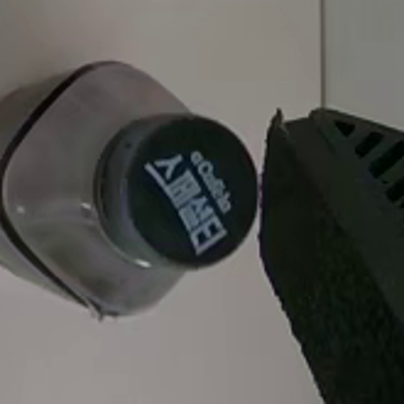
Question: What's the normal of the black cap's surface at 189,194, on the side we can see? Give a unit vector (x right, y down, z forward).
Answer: (0.45, 0.05, -0.89)

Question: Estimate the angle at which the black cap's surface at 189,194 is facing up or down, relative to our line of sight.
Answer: 3 degrees down

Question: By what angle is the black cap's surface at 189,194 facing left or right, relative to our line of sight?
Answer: 26 degrees right

